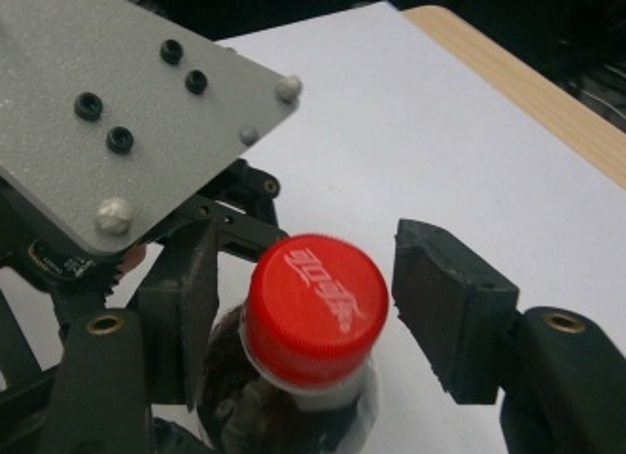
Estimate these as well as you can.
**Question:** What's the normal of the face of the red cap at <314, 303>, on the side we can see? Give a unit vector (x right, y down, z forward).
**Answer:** [0.18, -0.58, -0.80]

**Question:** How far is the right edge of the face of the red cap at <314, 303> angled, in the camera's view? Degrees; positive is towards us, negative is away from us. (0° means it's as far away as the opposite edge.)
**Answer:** -12

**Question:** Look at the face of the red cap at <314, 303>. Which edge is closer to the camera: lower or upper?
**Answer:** lower

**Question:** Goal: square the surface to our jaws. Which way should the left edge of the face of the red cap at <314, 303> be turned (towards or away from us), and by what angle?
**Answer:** turn it away from us by 5 degrees

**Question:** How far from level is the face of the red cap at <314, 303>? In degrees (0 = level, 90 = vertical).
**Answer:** 5 degrees

